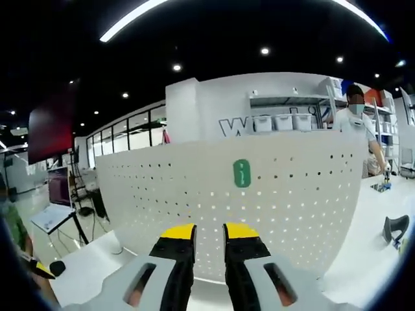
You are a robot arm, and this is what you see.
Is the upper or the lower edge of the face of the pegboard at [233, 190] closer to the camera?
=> upper
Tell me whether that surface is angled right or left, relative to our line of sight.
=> left
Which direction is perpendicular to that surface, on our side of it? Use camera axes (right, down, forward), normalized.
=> [-0.33, 0.10, -0.94]
